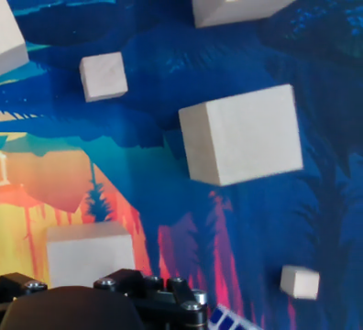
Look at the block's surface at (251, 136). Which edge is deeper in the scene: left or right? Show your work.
Normal (right, down, forward): (0.29, 0.05, -0.96)
Result: right
